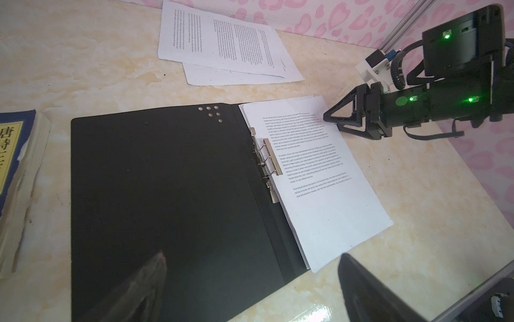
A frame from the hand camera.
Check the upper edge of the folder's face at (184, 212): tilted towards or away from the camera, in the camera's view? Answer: Away from the camera.
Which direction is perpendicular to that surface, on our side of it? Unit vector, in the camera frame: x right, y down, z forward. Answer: (0.30, -0.45, -0.84)
